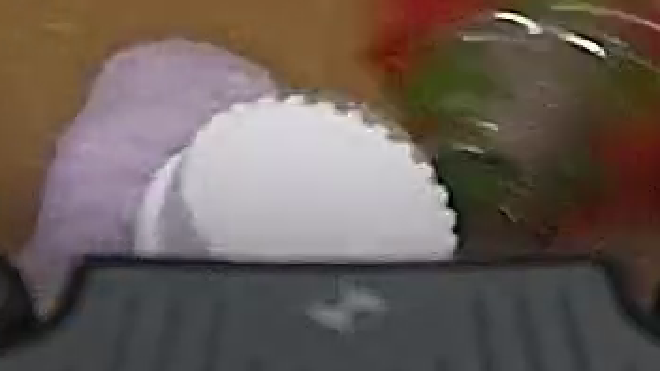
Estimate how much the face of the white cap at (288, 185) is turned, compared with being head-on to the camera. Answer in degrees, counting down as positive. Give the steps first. Normal (right, down, forward): x=0.16, y=-0.58, z=-0.80
Result: -36
